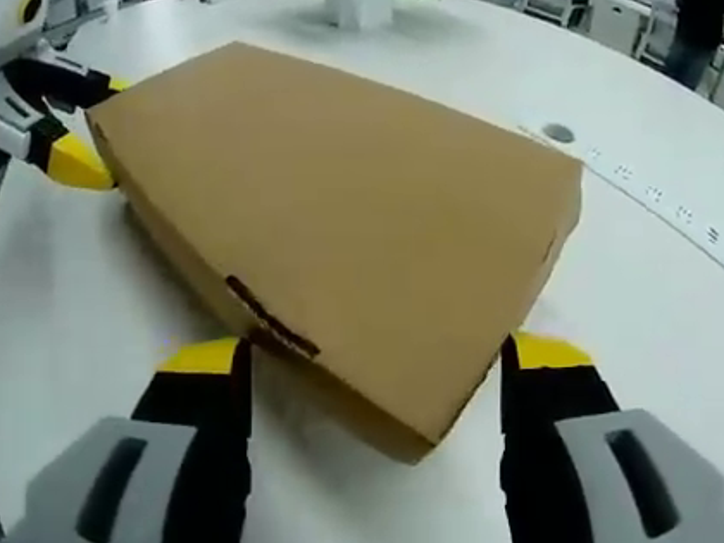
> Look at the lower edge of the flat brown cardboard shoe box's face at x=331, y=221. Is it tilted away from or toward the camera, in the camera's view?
Toward the camera
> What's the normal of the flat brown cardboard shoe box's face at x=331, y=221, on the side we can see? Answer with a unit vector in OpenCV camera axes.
[-0.01, -0.60, -0.80]
